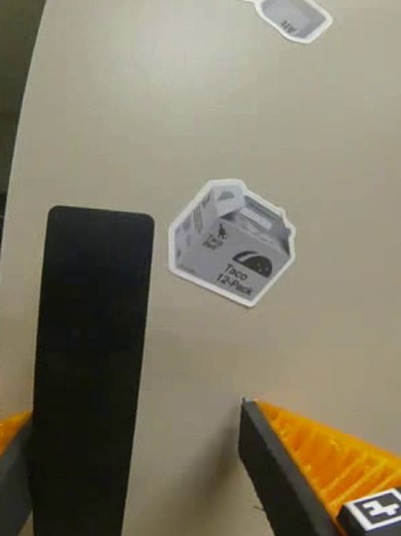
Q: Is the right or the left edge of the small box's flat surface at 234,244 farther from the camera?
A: Right.
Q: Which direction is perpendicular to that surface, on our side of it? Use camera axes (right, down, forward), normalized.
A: x=0.15, y=0.04, z=-0.99
